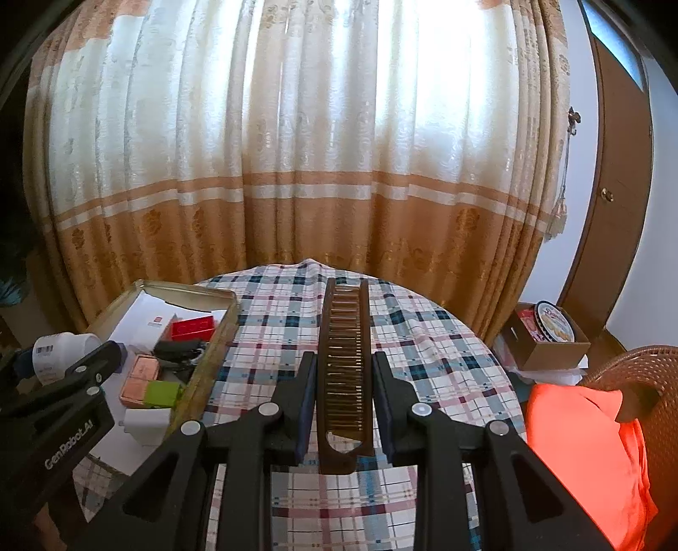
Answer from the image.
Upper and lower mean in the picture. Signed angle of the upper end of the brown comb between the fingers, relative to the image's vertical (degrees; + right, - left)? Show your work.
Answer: Ends: upper (347, 278); lower (342, 475)
Result: 1
